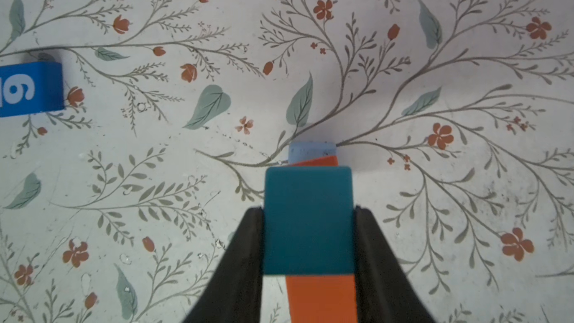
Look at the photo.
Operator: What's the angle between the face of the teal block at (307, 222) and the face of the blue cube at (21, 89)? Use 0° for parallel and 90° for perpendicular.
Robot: 10°
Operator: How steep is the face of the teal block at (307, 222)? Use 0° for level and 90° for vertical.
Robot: 9°
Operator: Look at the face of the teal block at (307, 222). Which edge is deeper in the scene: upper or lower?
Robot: lower
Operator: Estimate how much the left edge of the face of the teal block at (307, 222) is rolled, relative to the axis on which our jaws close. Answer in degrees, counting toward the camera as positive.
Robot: -2
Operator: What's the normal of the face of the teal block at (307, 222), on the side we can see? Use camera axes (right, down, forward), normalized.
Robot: [-0.10, 0.09, -0.99]
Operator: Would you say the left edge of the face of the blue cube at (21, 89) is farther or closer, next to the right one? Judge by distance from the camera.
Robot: farther
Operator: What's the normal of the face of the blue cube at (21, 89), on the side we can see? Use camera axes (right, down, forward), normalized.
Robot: [-0.10, 0.25, -0.96]
